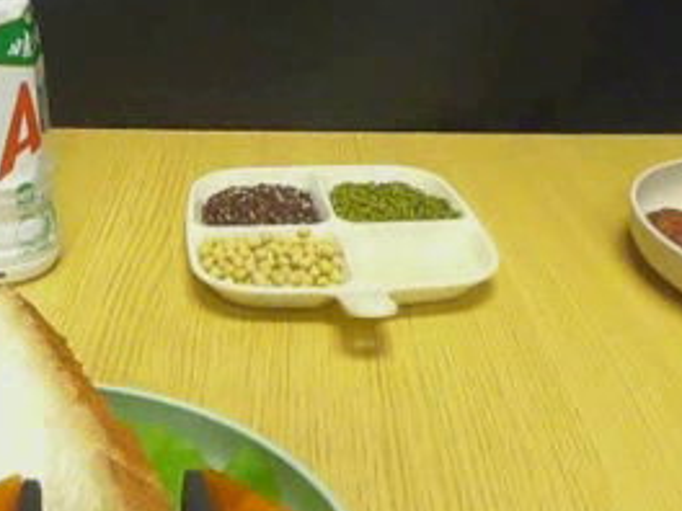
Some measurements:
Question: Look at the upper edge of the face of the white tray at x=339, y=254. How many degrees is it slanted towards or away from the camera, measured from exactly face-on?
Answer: Away by 61 deg.

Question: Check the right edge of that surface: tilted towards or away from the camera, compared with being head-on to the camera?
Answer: Away.

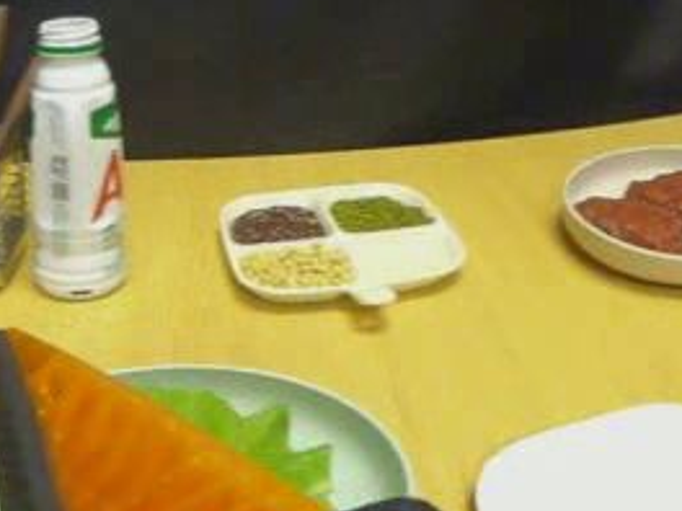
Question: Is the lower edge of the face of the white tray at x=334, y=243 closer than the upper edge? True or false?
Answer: True.

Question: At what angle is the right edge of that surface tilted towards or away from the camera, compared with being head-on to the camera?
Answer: Away by 7 deg.

